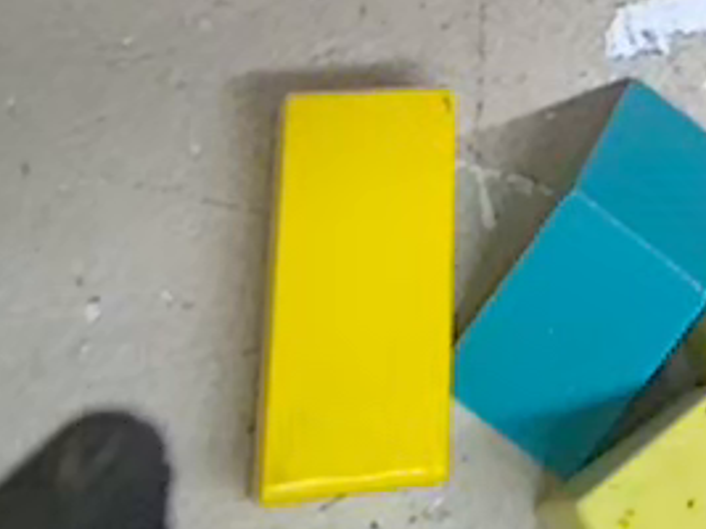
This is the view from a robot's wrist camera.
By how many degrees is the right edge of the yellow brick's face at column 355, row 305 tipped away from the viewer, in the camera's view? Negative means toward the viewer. 6
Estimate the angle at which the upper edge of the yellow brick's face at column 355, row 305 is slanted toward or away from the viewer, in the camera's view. 6 deg away
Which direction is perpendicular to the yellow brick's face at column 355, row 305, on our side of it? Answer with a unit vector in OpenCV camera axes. (0.11, -0.12, -0.99)
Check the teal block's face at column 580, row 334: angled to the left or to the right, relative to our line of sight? left
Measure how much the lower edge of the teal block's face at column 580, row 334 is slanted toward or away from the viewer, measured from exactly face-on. 32 deg away
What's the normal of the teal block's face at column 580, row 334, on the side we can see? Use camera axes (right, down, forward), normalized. (-0.28, 0.48, -0.83)
